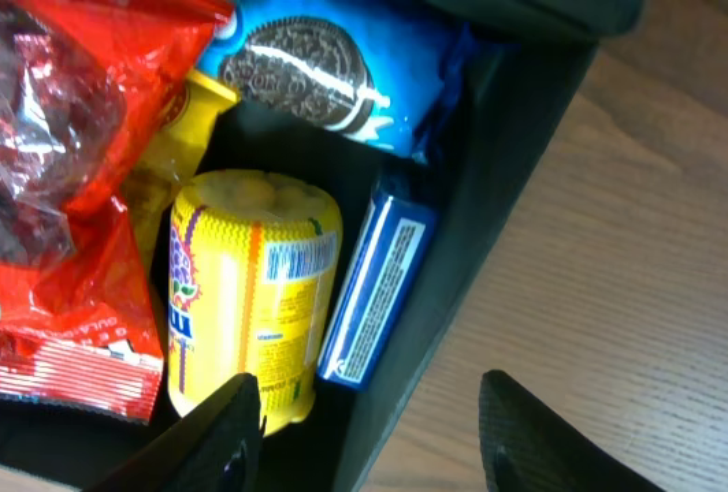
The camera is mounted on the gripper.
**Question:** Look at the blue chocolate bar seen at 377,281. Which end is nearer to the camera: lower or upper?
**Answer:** The upper end.

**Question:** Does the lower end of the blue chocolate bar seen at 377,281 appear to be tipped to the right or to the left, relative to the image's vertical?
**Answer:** To the left.

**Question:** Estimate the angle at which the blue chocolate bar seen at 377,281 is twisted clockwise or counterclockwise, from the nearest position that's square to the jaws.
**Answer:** 16° clockwise.

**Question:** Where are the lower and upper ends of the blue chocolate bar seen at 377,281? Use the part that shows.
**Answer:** 341,384 and 413,180

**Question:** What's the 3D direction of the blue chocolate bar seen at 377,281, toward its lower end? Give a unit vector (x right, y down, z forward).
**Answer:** [-0.28, 0.87, 0.39]

